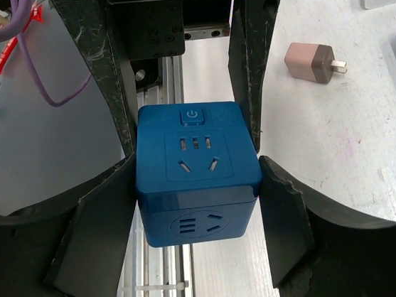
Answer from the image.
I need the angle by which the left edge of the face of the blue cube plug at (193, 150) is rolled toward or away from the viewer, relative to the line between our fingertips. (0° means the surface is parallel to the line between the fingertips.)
4 deg toward.

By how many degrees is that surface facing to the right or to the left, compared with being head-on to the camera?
1 deg right.

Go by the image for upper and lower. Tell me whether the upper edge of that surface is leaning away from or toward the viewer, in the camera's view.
Away.

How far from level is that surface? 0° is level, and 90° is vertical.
38 deg.

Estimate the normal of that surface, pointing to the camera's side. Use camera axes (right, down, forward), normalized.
(0.03, -0.61, -0.79)

